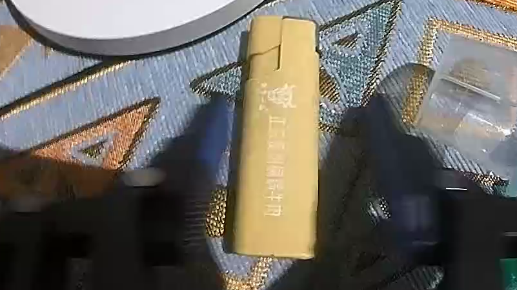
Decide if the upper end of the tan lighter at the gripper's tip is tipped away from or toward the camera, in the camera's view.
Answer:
Away from the camera
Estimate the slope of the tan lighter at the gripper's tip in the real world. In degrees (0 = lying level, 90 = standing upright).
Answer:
1 degree
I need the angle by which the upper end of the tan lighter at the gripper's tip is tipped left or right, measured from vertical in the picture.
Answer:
Right by 3 degrees
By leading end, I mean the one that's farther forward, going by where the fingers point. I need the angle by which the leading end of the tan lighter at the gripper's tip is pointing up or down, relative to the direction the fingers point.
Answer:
Up by 41 degrees
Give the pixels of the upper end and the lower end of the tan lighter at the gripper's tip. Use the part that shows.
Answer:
(286, 17) and (273, 257)
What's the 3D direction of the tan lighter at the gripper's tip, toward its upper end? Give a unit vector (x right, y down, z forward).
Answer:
[0.07, -0.97, 0.22]
